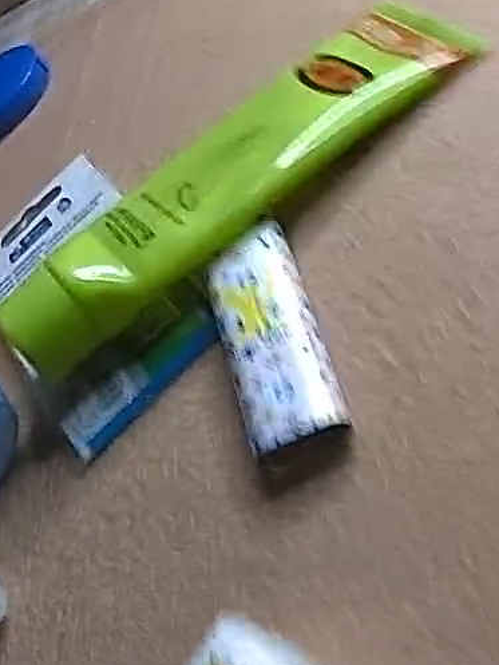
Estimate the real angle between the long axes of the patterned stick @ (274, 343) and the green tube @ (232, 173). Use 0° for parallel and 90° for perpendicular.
64 deg
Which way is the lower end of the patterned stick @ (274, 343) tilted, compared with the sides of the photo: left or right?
Right
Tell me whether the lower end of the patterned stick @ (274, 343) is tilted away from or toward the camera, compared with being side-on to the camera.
Toward the camera
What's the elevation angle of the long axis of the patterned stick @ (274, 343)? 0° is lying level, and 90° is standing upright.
1 deg
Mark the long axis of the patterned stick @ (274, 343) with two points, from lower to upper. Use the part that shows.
(308, 458) and (240, 228)
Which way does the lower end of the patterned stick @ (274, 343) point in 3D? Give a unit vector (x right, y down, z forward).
(0.21, 0.75, -0.63)
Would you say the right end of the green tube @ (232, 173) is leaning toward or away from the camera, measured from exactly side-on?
Away from the camera
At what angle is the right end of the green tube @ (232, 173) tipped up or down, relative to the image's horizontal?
Up by 38 deg
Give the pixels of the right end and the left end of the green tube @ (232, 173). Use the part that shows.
(459, 10) and (20, 355)
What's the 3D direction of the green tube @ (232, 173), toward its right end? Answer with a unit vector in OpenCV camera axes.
(0.74, -0.65, 0.17)
